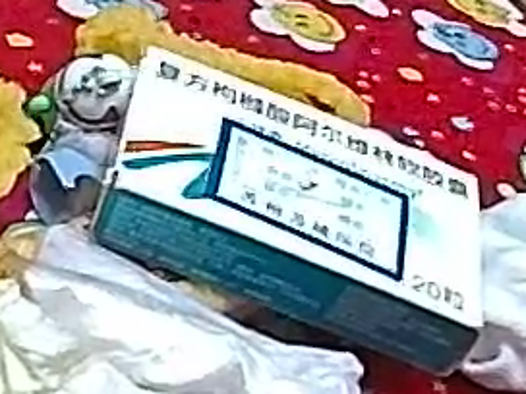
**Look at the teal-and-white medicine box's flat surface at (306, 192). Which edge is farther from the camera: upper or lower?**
the upper edge

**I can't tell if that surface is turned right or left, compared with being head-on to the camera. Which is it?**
right

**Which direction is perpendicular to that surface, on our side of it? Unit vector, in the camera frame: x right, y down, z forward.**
[0.38, -0.65, -0.66]

